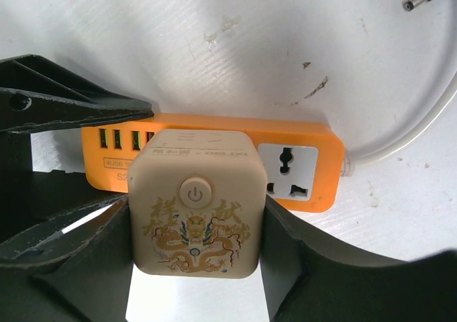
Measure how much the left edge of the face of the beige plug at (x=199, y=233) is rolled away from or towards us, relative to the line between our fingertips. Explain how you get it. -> Normal (right, down, forward): x=0.05, y=0.26, z=-0.96
Line between the fingertips: x=1.00, y=0.00, z=0.09
Result: Away from us by 2 deg
